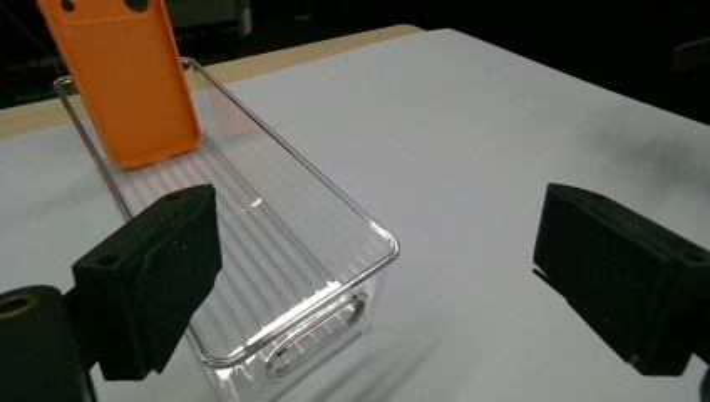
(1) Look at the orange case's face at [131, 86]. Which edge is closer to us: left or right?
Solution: the left edge
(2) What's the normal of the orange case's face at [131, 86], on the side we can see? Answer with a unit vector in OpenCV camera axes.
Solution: x=0.63, y=0.34, z=-0.70
